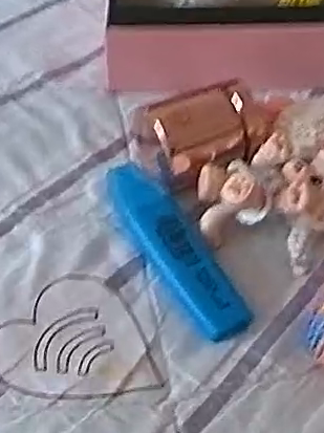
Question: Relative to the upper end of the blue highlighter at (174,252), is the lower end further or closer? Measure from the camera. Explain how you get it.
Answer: Ends: lower (236,335); upper (114,166)
Axis, upper to lower (right, down, forward): [0.50, 0.71, -0.50]
Result: Closer.

